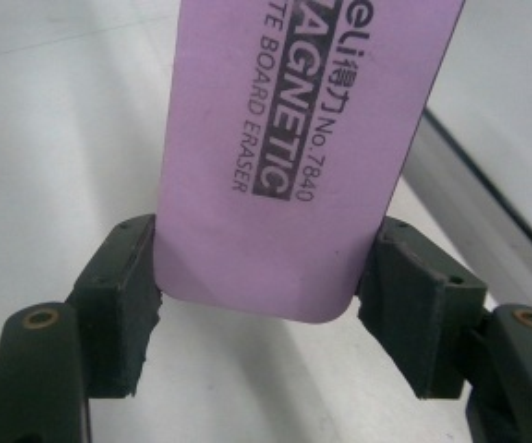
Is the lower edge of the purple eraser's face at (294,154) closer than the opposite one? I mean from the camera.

nope

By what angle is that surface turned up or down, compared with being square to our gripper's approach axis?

4° down

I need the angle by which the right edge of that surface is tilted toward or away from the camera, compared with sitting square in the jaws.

4° toward

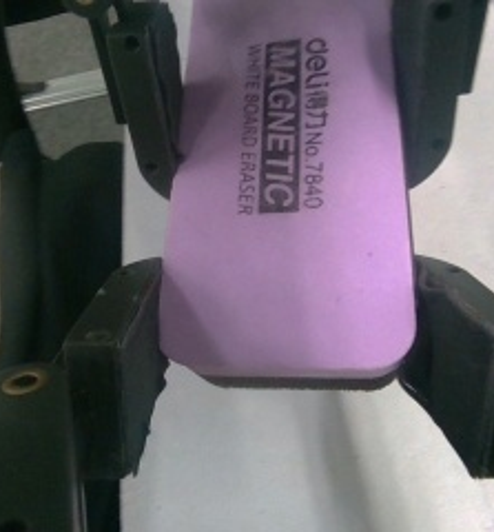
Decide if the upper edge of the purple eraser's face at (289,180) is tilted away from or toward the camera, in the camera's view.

away

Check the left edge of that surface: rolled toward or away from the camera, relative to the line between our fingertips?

away

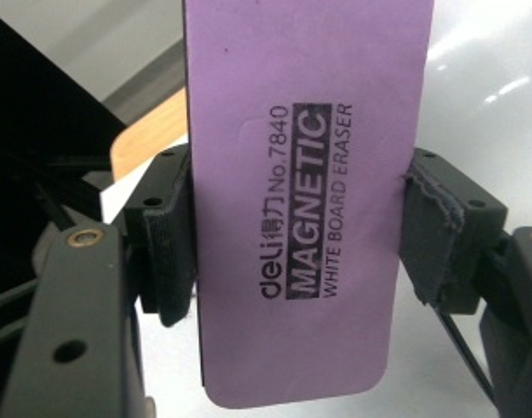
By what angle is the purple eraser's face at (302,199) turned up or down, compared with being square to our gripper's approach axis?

3° up

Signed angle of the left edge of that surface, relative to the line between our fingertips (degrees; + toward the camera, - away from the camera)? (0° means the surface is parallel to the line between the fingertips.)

6

